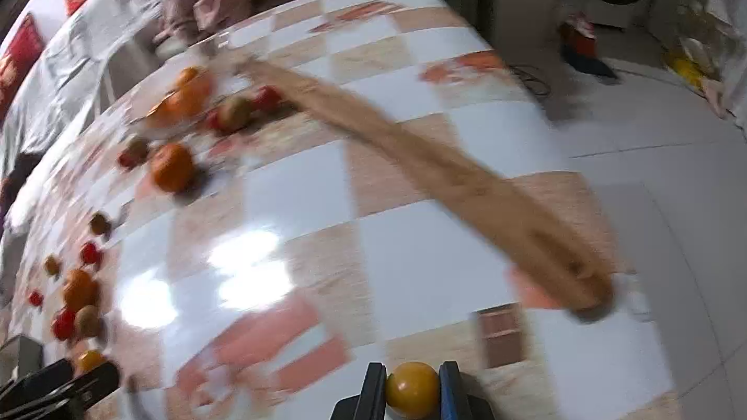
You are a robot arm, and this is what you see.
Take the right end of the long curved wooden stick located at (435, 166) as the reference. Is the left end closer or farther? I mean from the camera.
Farther.
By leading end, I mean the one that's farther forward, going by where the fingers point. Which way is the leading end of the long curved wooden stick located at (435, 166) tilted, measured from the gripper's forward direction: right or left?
Left.
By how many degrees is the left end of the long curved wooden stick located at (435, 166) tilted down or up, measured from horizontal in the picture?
34 deg up.
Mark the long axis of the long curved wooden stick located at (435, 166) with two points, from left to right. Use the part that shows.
(243, 61) and (606, 305)
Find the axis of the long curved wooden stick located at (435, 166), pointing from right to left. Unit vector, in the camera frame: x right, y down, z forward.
x=-0.64, y=-0.55, z=0.53
